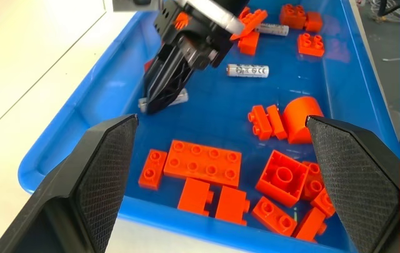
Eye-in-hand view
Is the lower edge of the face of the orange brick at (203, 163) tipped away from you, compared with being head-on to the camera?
No
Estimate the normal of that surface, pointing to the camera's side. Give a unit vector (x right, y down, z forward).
[0.02, -0.54, -0.84]
